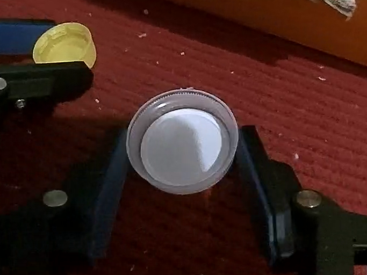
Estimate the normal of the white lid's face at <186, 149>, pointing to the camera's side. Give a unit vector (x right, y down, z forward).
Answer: x=-0.14, y=-0.36, z=-0.92
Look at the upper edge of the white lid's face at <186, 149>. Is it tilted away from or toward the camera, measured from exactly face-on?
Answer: away from the camera
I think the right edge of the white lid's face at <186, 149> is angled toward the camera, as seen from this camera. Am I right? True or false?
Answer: true
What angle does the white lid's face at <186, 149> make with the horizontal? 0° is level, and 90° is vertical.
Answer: 6 degrees
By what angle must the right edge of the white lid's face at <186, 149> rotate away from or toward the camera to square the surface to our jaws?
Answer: turn it away from the camera by 9 degrees
